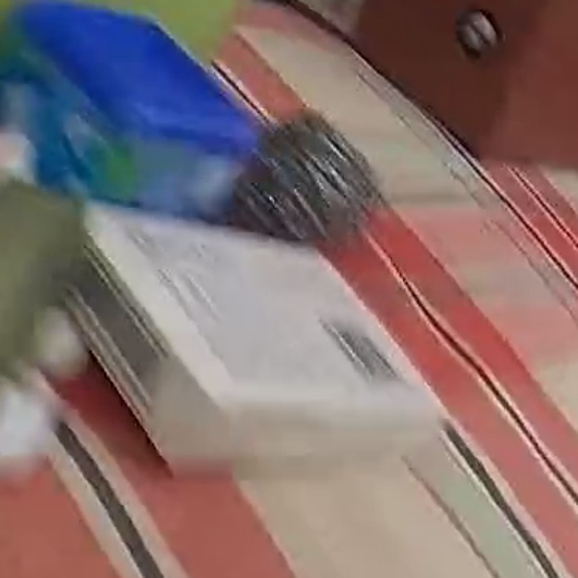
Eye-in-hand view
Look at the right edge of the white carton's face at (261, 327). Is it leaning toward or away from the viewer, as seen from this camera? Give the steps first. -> Normal (right, down, forward): x=0.59, y=-0.72, z=-0.35
Result: Away.
